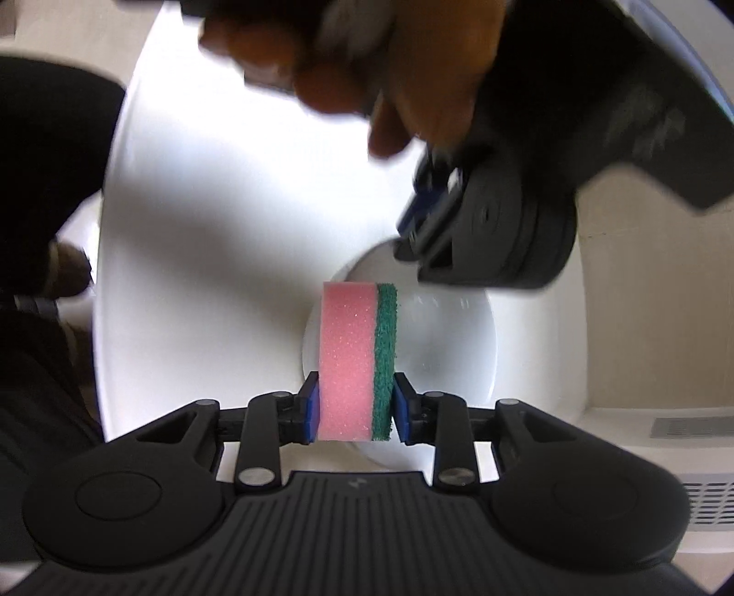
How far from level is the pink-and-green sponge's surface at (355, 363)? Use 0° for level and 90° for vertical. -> 34°
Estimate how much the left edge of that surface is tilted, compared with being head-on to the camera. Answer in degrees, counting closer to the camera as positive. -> 0
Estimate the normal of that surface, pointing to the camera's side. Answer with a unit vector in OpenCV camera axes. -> [0.04, -0.17, -0.99]
